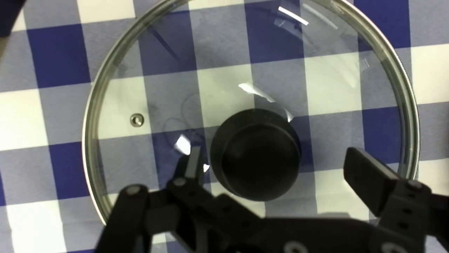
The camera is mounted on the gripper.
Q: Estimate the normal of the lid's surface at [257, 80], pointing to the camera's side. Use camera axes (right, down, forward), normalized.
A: (-0.01, 0.09, -1.00)
